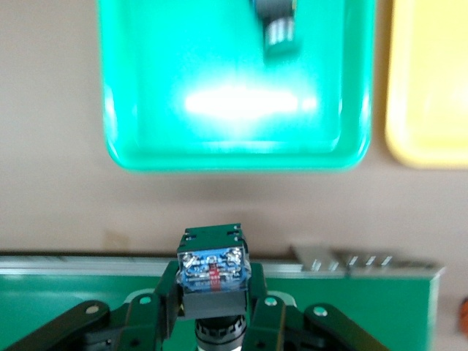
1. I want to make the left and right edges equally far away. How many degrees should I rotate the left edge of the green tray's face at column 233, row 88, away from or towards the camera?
Turn it 2° towards the camera.
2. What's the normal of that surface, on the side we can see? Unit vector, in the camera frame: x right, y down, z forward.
x=-0.04, y=0.10, z=-0.99
